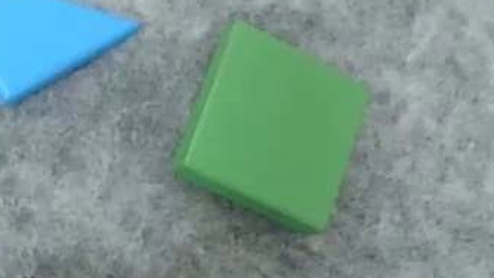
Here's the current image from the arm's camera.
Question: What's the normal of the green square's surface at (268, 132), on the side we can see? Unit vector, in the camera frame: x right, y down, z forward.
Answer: [0.42, -0.19, -0.89]

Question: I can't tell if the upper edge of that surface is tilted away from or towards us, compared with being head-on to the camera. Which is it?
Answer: away from us

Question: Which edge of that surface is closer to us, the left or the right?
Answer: the left edge

